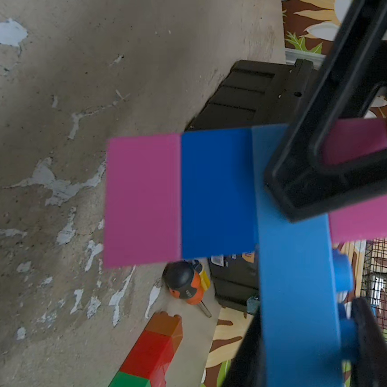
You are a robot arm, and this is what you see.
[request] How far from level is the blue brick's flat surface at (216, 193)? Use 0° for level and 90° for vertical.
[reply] 86 degrees
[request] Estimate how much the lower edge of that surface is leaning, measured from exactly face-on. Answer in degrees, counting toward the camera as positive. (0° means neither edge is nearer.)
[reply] 4
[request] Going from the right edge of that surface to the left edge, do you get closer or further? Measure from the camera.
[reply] further
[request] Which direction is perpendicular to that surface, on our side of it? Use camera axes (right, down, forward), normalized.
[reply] [-0.32, -0.07, -0.95]
